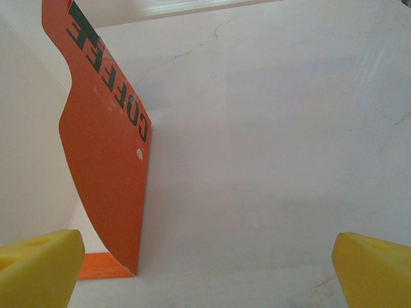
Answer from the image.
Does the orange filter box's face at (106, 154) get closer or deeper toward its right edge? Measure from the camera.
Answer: deeper
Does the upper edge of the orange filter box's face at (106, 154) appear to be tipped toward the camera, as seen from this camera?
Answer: no
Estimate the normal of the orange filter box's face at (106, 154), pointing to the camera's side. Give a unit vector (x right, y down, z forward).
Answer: (0.98, -0.17, -0.12)
